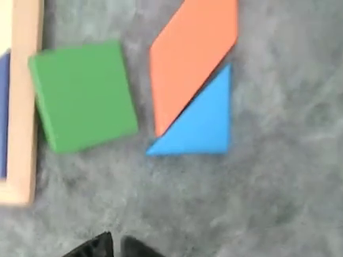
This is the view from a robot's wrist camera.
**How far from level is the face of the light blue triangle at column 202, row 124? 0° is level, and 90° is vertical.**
2 degrees.

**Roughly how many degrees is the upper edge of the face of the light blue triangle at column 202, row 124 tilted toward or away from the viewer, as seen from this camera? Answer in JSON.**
{"direction": "away", "degrees": 2}

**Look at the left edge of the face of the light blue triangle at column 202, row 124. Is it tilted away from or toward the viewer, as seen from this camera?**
Toward.

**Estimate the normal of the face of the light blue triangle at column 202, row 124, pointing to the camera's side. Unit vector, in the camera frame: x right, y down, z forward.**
(0.20, -0.02, -0.98)

